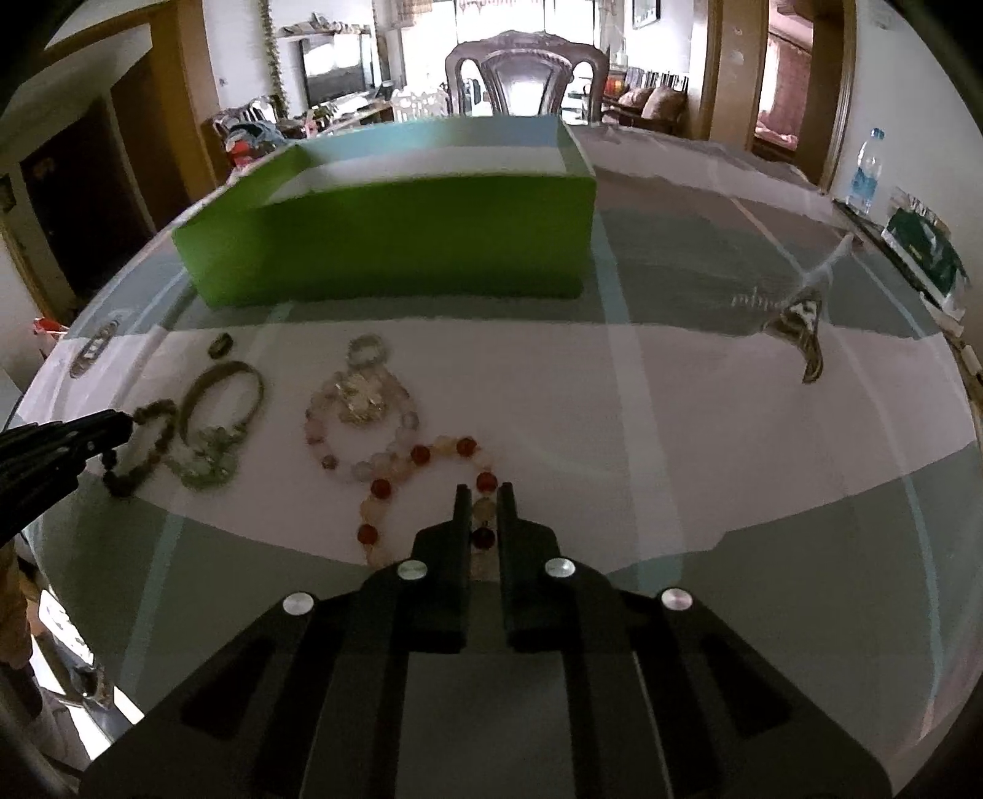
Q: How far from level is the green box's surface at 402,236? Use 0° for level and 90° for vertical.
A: 89 degrees
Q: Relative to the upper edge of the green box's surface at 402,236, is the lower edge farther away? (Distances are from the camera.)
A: yep
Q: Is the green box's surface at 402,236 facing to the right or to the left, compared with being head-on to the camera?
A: to the left
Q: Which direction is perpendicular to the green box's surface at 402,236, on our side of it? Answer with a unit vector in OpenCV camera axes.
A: [-0.07, 0.80, -0.60]
